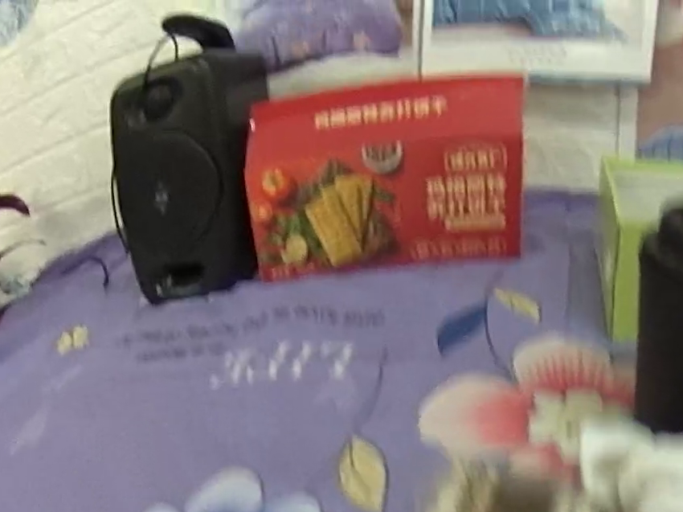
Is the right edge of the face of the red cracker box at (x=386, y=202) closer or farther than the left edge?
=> closer
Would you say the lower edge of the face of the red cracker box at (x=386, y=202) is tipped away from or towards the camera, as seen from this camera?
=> away
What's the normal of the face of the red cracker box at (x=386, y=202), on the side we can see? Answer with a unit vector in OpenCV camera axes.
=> (-0.22, 0.32, -0.92)
